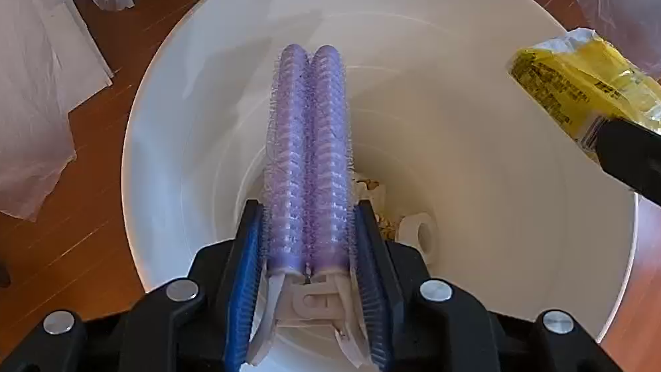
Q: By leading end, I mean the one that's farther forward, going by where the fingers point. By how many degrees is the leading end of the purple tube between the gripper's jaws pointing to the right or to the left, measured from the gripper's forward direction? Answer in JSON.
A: {"direction": "right", "degrees": 2}
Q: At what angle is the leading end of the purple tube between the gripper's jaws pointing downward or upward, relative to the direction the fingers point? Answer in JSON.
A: {"direction": "up", "degrees": 36}
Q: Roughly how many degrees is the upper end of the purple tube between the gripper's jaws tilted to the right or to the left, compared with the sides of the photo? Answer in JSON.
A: {"direction": "left", "degrees": 1}
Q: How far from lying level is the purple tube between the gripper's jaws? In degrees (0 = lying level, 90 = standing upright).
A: 14 degrees
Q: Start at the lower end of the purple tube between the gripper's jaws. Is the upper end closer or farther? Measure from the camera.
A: farther
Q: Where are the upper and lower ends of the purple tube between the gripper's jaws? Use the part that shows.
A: <328, 45> and <330, 274>
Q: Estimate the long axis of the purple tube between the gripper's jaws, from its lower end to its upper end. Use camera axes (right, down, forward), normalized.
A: x=-0.01, y=-0.87, z=0.49
